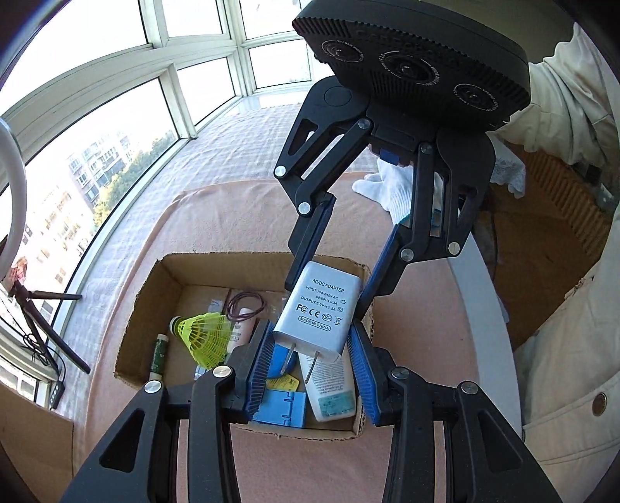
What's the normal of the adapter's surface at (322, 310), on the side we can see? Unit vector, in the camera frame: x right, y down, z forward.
x=0.17, y=-0.68, z=-0.71

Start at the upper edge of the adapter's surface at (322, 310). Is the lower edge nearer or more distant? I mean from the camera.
nearer

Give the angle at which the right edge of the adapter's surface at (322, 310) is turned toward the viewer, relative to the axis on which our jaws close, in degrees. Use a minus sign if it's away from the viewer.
-9

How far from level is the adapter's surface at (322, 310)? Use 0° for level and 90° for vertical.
16 degrees

